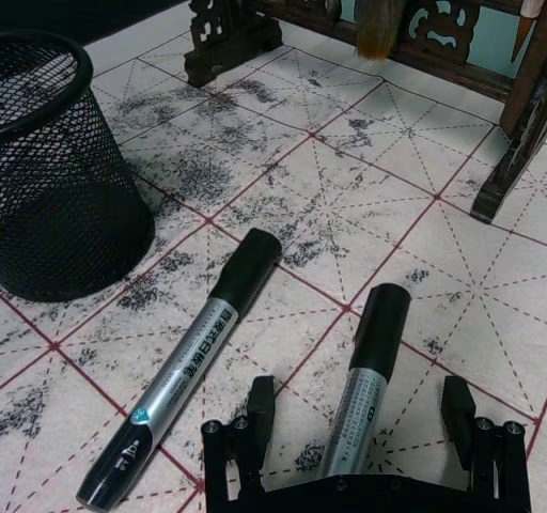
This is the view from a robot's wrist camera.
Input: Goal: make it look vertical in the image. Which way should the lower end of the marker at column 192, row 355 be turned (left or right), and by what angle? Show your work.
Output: Ends: lower column 90, row 508; upper column 272, row 235
Result: Turn it right by 34 degrees.
